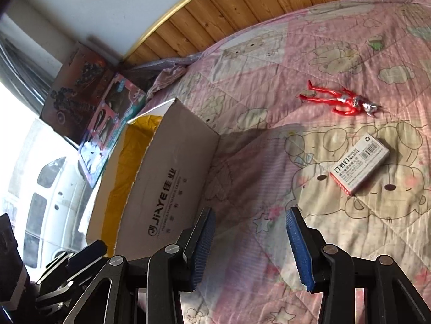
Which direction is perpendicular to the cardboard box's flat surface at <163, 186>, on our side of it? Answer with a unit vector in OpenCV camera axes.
[0.71, -0.02, -0.71]
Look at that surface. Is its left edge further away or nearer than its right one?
nearer
